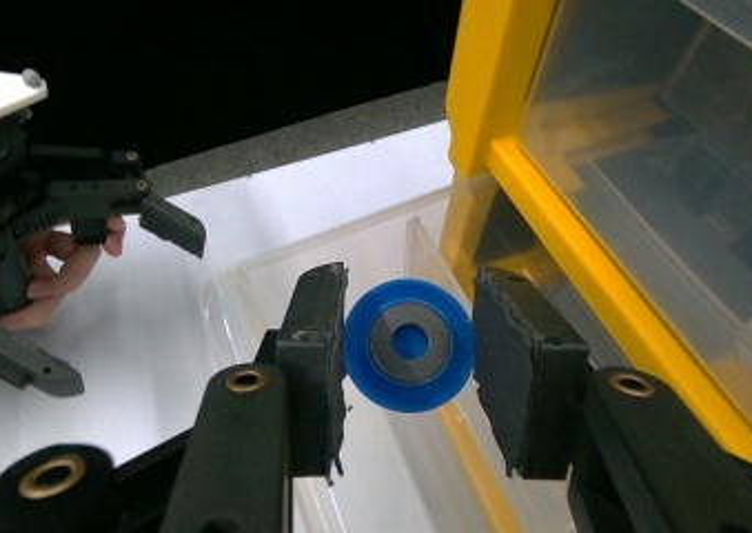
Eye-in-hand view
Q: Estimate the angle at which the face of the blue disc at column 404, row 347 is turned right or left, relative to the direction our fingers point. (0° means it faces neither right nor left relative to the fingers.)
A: 4° left.
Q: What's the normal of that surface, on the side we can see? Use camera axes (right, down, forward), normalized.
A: (-0.03, -0.20, -0.98)
